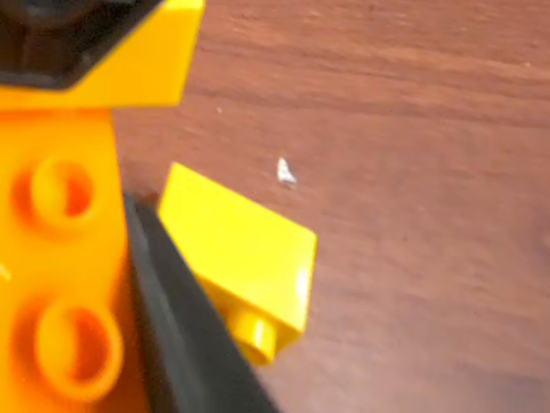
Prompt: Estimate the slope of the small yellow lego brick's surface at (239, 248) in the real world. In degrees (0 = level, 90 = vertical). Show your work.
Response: Normal (right, down, forward): x=0.38, y=-0.42, z=-0.82
Up: x=0.34, y=-0.39, z=-0.86
Result: 4°.

